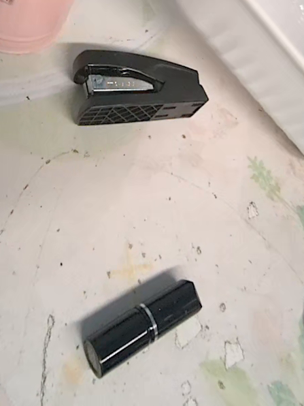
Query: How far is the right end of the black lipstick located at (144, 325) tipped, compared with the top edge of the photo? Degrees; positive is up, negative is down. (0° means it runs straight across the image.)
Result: 34
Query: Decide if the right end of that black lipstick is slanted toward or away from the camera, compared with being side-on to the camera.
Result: Away from the camera.
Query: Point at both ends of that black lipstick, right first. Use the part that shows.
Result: (197, 290) and (88, 362)
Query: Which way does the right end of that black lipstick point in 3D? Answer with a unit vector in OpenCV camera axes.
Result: (0.82, -0.38, 0.43)
